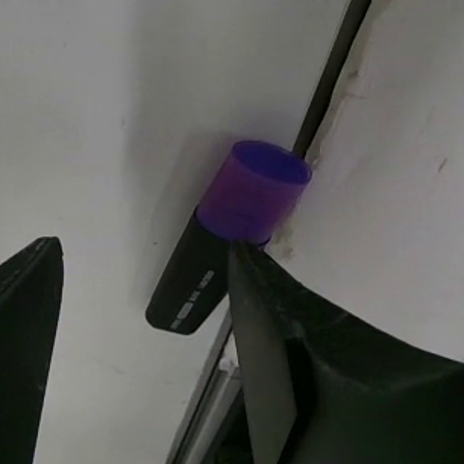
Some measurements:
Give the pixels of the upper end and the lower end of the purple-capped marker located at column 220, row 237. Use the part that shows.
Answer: column 278, row 144 and column 160, row 330
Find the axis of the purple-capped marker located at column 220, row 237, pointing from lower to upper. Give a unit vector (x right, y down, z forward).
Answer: x=0.37, y=-0.56, z=-0.75
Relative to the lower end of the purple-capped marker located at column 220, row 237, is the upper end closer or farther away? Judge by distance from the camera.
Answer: Closer.
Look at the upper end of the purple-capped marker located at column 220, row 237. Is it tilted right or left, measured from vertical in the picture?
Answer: Right.
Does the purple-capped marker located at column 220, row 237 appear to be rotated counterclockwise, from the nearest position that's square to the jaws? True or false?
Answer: False.
